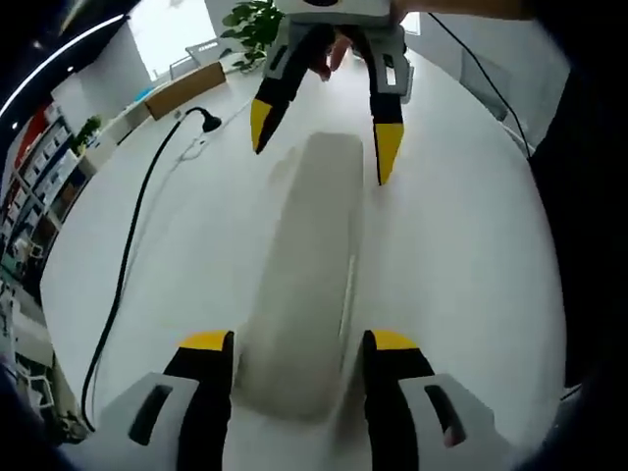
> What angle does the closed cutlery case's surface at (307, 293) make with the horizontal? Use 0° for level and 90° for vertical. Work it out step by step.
Normal (right, down, forward): [-0.11, -0.53, -0.84]
Up: [-0.10, -0.52, -0.85]
Result: 0 degrees.
